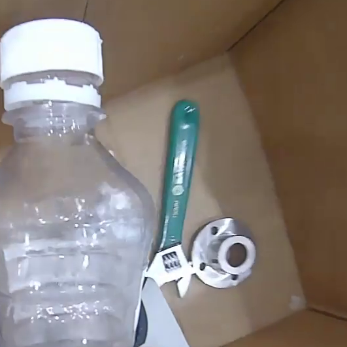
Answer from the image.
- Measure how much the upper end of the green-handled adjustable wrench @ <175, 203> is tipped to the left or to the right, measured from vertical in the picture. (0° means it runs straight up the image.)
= To the right by 6°.
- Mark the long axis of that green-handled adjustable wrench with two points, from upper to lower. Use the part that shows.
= <185, 100> and <165, 294>
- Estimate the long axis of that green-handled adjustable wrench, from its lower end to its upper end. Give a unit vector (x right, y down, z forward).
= [0.05, -0.98, 0.21]
